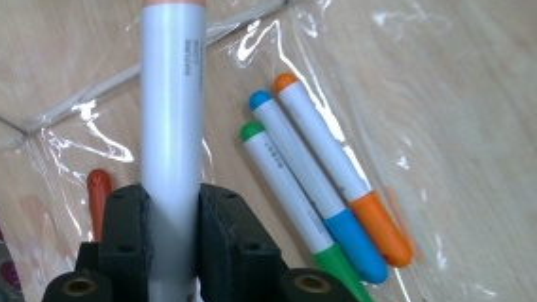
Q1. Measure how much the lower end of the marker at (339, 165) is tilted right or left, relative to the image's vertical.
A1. right by 34°

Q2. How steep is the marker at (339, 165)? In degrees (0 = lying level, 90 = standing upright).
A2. 1°

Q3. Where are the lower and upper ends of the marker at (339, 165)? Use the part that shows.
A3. (406, 265) and (278, 75)

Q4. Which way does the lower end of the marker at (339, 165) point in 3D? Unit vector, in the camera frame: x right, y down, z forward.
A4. (0.53, 0.85, -0.07)

